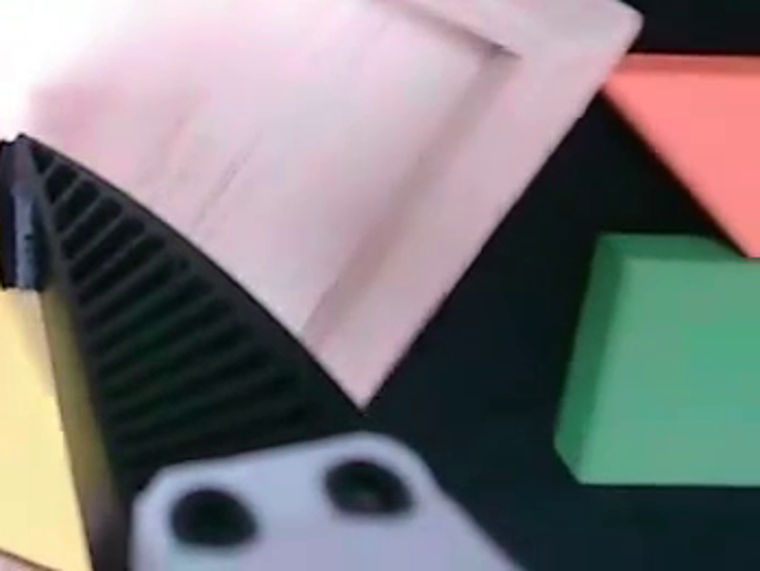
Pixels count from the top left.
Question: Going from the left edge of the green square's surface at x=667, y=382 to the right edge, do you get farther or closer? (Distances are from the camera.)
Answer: Farther.

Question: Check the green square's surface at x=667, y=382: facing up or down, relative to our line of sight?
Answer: Down.

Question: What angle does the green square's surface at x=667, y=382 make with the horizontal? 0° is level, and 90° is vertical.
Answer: 4°.

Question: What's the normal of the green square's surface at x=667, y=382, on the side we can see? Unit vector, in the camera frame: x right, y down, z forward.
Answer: (0.18, 0.54, -0.82)

